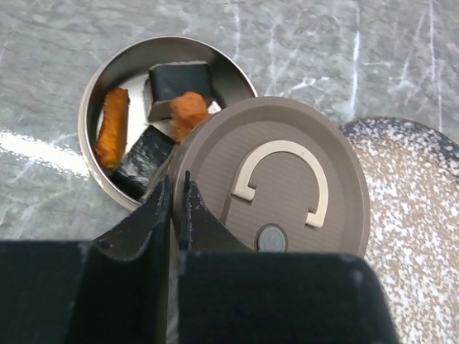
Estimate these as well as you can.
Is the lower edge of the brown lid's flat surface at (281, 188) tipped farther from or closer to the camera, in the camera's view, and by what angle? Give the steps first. Normal (right, down, forward): (0.38, -0.10, -0.92)
Result: closer by 4 degrees
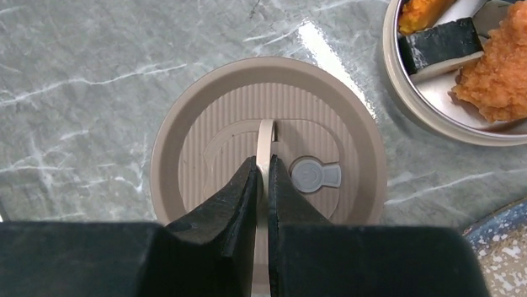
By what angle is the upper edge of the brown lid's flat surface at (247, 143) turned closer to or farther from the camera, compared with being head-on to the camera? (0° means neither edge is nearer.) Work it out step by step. Normal (right, down, forward): (-0.09, 0.01, -1.00)
Result: 0 degrees
